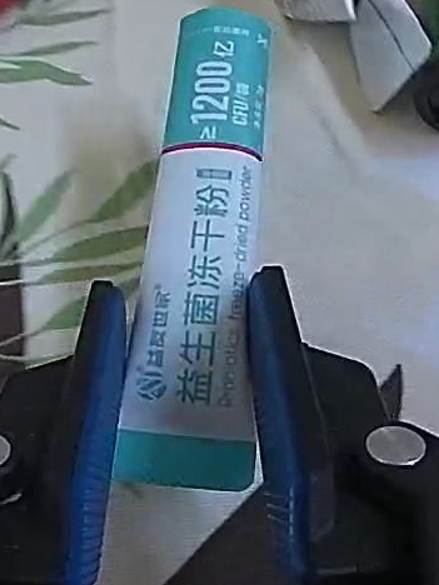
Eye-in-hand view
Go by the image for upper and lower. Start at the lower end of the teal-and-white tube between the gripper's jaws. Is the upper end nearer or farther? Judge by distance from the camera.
Farther.
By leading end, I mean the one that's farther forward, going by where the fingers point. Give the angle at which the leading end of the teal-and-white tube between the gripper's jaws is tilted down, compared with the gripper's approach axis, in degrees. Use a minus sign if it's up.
-44
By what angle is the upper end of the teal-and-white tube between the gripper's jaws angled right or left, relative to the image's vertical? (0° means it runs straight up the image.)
Right by 6°.
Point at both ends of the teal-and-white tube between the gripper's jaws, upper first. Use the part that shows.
(226, 9) and (177, 486)
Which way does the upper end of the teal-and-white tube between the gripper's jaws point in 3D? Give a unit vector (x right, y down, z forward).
(0.08, -0.95, 0.30)
